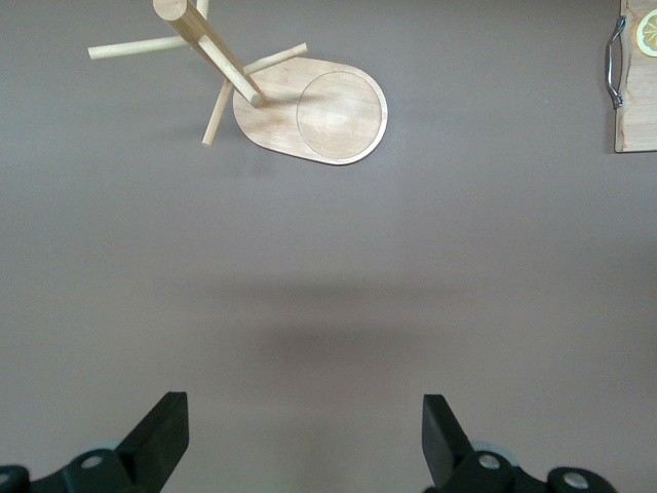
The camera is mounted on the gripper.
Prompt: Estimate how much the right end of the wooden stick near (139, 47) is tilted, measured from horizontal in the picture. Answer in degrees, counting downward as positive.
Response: -8

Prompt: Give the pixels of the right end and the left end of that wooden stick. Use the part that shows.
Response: (186, 40) and (89, 54)

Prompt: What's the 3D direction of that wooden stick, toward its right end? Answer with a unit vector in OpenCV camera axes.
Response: (0.92, -0.28, 0.27)

